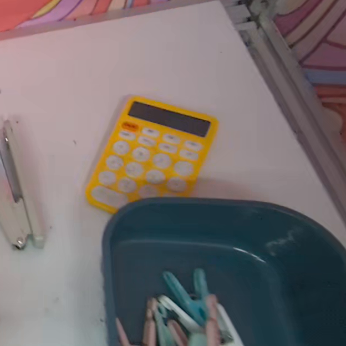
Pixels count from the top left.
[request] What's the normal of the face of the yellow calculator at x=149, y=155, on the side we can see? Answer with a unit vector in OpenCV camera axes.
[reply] (0.29, -0.46, -0.84)
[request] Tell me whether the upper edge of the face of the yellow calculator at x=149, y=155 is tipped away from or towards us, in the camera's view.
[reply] away
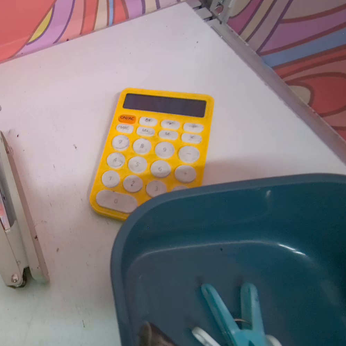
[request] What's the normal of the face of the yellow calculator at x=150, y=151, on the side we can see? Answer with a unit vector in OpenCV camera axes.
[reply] (0.25, -0.51, -0.82)
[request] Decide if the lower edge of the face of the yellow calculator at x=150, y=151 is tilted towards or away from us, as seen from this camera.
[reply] towards
